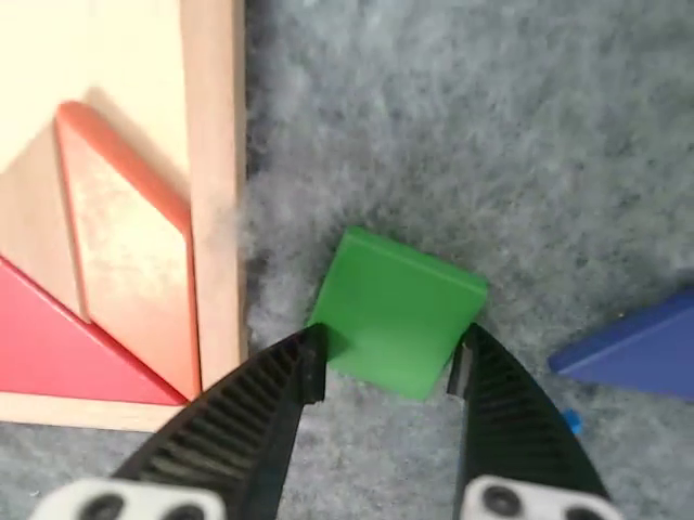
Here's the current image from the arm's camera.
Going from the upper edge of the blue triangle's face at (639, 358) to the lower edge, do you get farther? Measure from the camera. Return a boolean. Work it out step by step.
Normal (right, down, forward): (-0.07, 0.39, -0.92)
Result: True

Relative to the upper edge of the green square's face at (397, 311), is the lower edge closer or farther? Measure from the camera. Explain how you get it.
Normal (right, down, forward): (-0.11, 0.44, -0.89)
Result: Farther.

